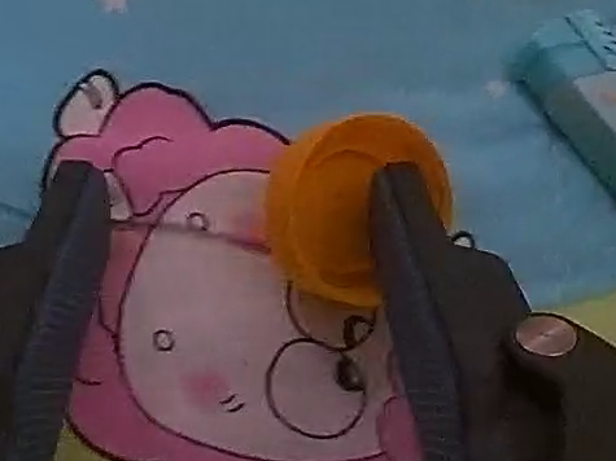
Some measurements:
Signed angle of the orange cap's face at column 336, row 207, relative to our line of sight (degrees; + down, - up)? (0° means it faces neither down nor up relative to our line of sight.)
4
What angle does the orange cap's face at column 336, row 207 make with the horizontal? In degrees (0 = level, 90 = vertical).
29 degrees.
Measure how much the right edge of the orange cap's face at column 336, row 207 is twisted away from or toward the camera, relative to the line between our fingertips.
Away from the camera by 15 degrees.
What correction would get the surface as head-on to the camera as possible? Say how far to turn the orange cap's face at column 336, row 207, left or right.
Turn it left by 22 degrees.
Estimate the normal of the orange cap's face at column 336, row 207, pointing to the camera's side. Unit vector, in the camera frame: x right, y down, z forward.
x=0.34, y=0.09, z=-0.93
